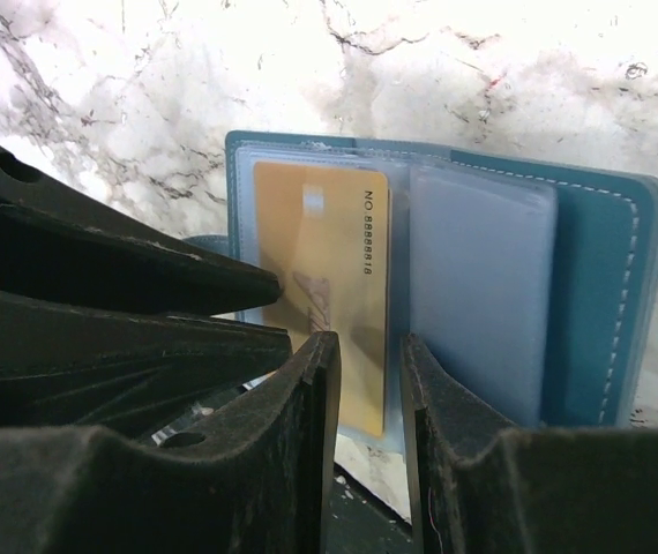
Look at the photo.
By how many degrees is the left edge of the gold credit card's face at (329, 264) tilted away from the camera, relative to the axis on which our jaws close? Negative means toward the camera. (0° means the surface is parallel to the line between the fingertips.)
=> 35
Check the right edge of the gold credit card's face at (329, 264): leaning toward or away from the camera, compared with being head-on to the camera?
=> toward the camera
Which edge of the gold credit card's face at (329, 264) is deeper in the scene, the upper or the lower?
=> the lower edge
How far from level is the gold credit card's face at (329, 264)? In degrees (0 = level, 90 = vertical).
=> 1°
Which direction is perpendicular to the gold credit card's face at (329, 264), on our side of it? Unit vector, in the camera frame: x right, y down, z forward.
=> (-0.67, 0.25, -0.70)
